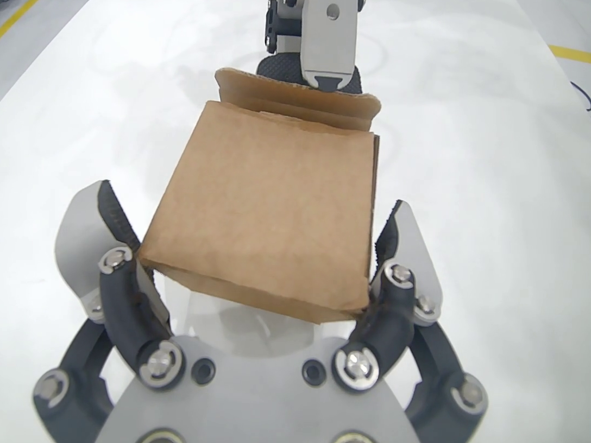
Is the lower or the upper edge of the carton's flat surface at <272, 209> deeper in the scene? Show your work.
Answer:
Normal (right, down, forward): x=0.12, y=-0.40, z=-0.91
Result: upper
